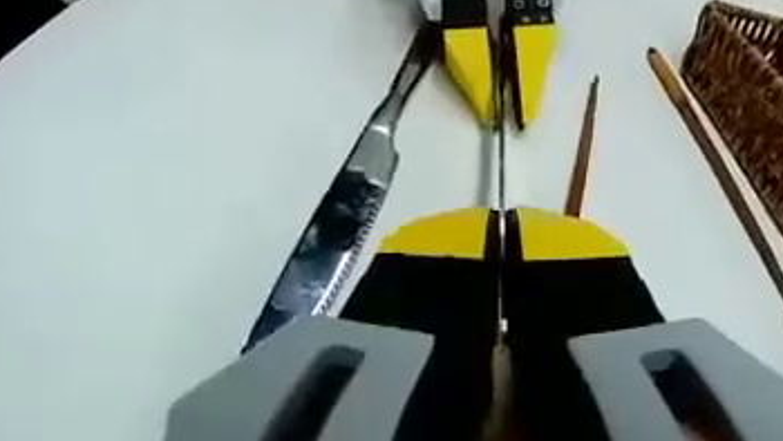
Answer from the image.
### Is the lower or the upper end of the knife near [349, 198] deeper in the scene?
upper

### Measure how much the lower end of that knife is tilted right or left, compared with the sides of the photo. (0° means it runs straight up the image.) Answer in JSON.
{"direction": "left", "degrees": 26}

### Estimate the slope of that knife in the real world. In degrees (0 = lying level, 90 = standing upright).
0 degrees

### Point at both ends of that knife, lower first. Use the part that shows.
[270, 364] and [434, 29]

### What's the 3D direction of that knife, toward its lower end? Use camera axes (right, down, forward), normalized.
(-0.28, 0.74, -0.61)

